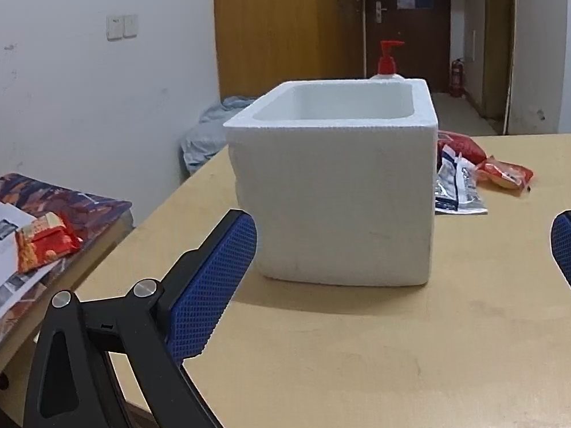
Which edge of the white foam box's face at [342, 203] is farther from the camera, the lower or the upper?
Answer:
Lower
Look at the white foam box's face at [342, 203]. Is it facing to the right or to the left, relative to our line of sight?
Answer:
Left
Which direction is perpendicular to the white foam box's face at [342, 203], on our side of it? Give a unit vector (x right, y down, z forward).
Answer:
[-0.31, 0.53, -0.79]
